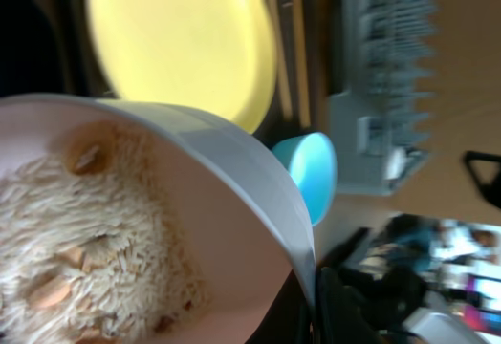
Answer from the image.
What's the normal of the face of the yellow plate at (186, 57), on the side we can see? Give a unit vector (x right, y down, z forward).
[0.77, 0.09, -0.63]
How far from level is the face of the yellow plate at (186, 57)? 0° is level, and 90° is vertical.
0 deg.
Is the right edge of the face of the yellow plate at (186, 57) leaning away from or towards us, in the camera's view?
Away from us.
